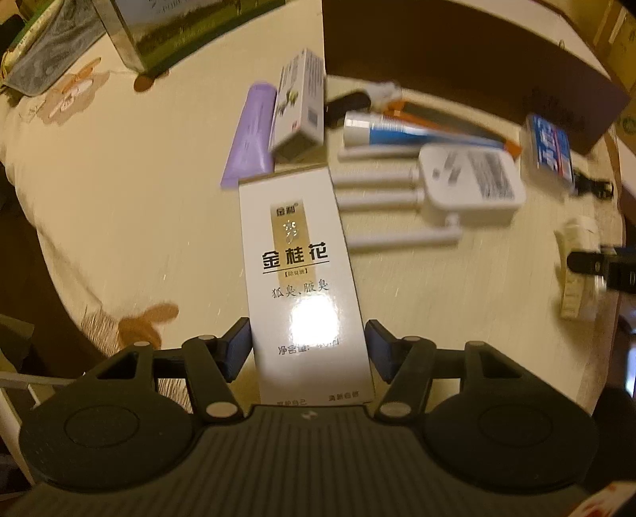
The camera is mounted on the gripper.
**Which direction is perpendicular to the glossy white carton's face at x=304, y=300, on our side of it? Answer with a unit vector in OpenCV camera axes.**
[-0.12, -0.34, -0.93]

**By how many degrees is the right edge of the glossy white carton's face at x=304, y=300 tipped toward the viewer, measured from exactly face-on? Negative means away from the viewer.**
10

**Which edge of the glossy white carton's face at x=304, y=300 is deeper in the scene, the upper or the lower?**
The upper edge

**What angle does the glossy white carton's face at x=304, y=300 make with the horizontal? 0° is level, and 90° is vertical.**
5°

